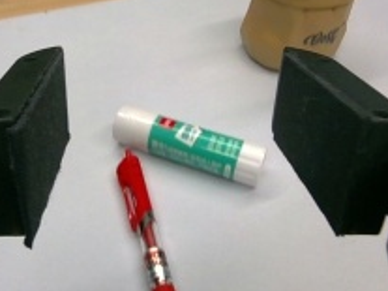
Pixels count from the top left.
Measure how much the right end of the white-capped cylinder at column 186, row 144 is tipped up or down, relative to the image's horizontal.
down by 18 degrees

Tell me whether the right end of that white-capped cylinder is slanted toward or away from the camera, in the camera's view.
toward the camera

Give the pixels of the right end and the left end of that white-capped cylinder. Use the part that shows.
column 261, row 168 and column 114, row 121

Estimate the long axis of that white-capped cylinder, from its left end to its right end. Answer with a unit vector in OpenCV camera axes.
[0.93, 0.30, -0.20]

